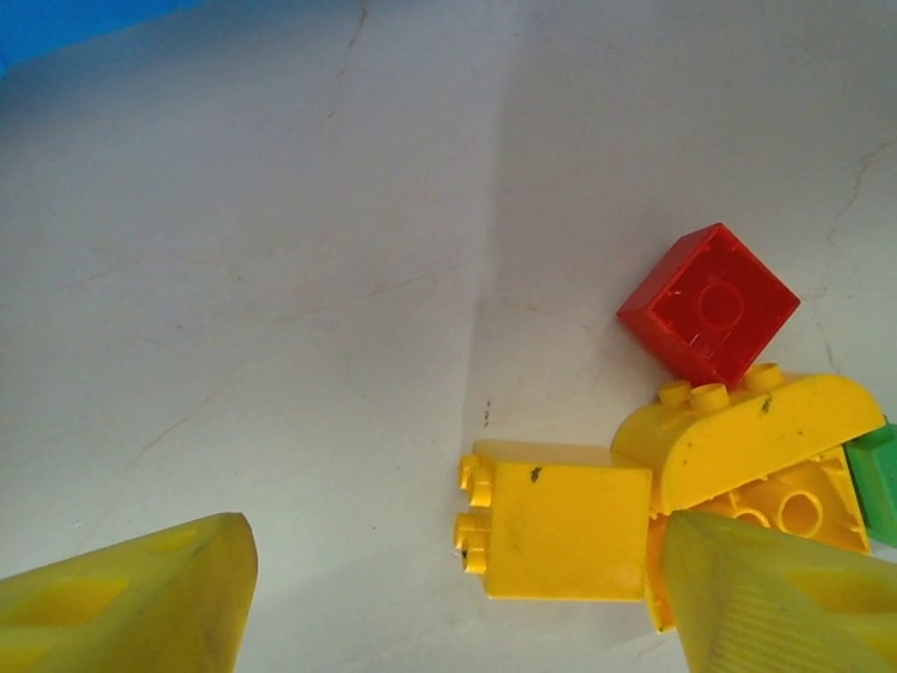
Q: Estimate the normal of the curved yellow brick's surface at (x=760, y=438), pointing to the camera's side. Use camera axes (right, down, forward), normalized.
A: x=0.11, y=-0.02, z=-0.99
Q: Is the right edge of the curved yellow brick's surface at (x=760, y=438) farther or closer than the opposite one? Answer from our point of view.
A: Farther
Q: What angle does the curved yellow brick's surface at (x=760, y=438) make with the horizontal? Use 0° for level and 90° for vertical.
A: 1 degree
